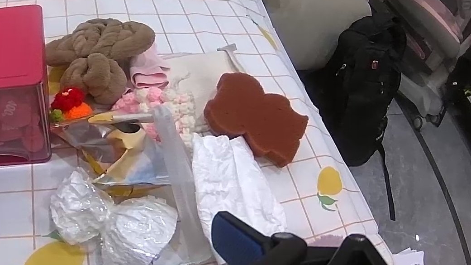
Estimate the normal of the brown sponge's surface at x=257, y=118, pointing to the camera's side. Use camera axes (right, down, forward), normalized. x=0.24, y=-0.24, z=-0.94
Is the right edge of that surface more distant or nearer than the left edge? more distant
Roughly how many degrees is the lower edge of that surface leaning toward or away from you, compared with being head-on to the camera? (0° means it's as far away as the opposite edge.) toward by 17°
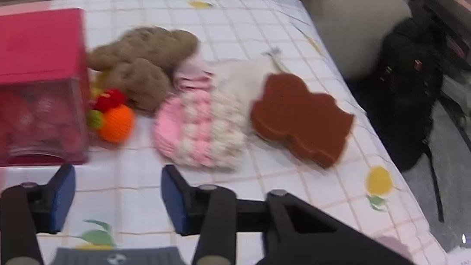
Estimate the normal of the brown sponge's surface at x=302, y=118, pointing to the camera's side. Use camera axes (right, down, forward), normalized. x=0.08, y=-0.30, z=-0.95
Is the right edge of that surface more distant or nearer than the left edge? more distant
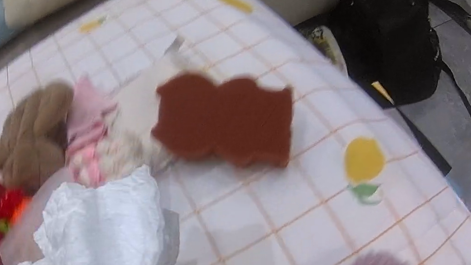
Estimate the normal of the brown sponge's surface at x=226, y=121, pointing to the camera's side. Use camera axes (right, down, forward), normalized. x=-0.12, y=-0.19, z=-0.97
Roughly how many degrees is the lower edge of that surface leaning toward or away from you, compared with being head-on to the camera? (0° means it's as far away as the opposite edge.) toward by 13°
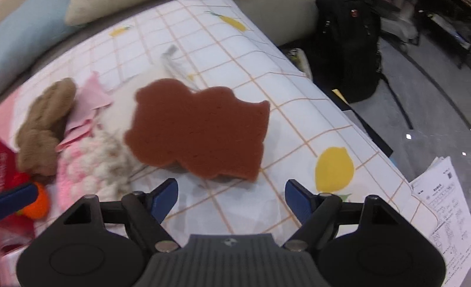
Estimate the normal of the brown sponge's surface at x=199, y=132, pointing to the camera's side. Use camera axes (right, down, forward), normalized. x=-0.07, y=-0.08, z=-0.99
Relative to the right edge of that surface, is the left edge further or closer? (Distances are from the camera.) further
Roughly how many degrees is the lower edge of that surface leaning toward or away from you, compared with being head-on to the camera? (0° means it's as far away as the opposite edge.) toward by 8°
